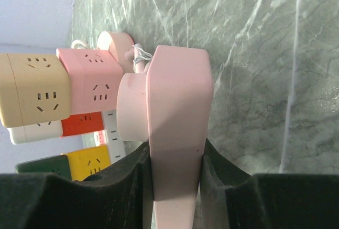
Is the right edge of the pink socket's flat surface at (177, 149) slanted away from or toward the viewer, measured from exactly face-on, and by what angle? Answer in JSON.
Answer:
{"direction": "toward", "degrees": 2}
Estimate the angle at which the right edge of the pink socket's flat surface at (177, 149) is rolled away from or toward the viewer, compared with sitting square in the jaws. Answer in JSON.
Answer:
{"direction": "away", "degrees": 1}
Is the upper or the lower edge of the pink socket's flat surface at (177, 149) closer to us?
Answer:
Upper
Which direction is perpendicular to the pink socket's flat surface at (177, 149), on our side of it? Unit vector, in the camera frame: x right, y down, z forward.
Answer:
(-0.06, 0.59, -0.80)
